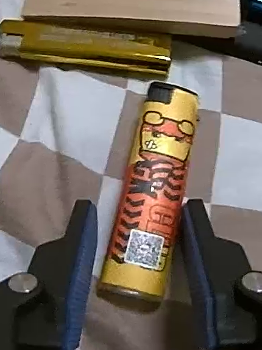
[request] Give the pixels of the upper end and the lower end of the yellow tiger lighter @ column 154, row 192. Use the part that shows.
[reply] column 179, row 86 and column 127, row 297
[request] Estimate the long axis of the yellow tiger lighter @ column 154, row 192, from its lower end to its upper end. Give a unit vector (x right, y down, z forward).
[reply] (0.25, -0.92, 0.29)
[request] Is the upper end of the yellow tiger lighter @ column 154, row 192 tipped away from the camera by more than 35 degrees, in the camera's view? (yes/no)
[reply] no
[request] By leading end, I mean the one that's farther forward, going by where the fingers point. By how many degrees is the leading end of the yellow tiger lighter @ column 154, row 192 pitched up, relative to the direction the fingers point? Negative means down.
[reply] 48
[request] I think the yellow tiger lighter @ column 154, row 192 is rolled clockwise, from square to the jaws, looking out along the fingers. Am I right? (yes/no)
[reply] yes
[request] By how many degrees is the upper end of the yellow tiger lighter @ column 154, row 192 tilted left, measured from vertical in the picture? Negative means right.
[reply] -14
